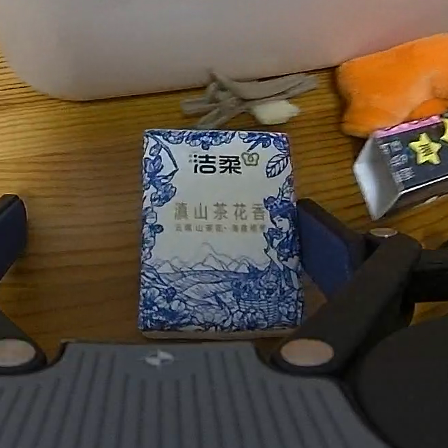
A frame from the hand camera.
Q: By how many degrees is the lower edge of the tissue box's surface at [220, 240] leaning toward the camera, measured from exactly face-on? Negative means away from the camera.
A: 16
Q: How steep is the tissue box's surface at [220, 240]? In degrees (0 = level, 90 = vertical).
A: 5 deg
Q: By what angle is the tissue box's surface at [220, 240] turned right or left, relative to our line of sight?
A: right by 5 deg
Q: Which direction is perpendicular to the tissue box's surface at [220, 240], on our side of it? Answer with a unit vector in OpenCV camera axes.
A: [0.09, -0.31, -0.95]
